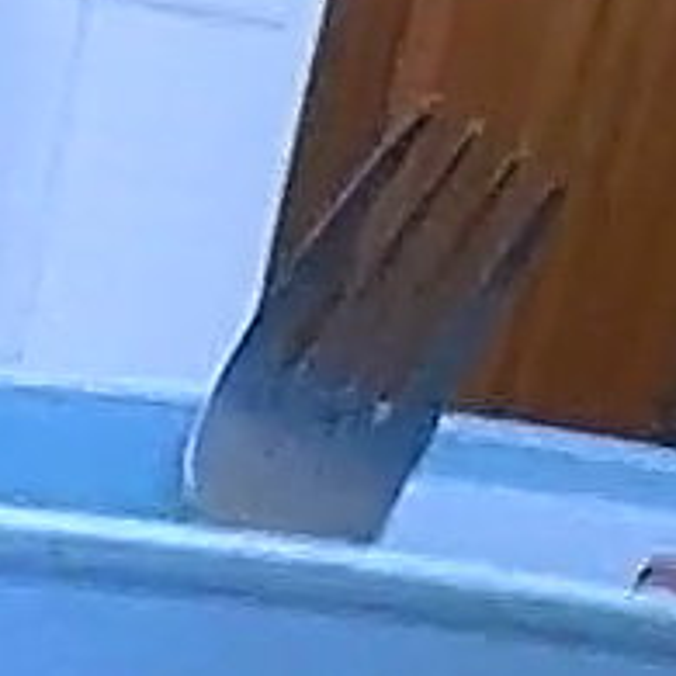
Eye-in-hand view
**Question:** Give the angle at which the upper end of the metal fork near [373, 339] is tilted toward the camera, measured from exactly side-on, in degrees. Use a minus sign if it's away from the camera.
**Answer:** 5

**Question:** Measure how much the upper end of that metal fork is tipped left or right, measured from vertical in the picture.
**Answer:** right by 31°

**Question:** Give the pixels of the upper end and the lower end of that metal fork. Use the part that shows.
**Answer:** [498, 139] and [251, 544]

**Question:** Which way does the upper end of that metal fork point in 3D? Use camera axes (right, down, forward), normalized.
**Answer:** (0.48, -0.87, -0.09)

